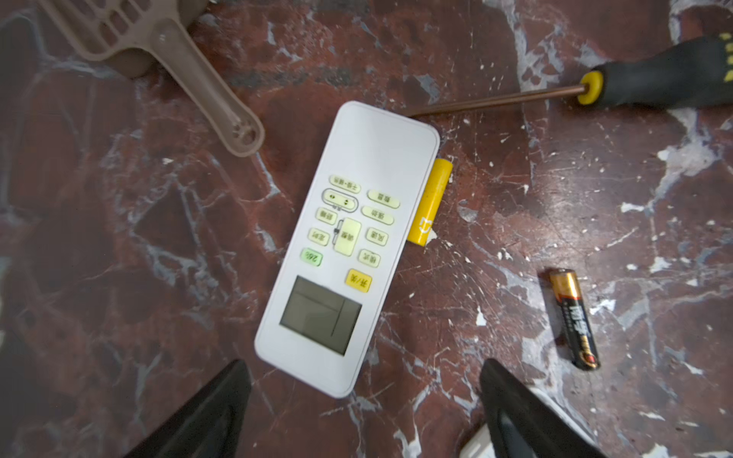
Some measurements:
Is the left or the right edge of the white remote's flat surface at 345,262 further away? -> left
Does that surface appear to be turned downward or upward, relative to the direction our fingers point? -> up
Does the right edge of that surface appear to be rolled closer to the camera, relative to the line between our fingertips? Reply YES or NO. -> YES
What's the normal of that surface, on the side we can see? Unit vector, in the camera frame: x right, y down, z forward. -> (-0.14, -0.07, -0.99)
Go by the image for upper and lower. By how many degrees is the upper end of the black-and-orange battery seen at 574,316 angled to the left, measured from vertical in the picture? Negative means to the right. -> 15
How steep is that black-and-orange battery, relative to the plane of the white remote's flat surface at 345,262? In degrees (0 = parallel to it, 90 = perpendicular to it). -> 1°
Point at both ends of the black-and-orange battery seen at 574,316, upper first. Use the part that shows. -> 561,268 and 589,370
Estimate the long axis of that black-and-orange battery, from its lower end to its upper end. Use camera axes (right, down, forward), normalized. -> (-0.20, -0.97, 0.12)
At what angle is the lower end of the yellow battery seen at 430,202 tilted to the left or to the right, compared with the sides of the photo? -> 20° left
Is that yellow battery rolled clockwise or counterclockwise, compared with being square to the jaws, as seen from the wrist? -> CW
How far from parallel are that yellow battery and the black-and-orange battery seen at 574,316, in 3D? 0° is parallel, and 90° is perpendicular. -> 33°
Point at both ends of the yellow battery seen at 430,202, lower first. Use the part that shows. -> 415,243 and 445,160
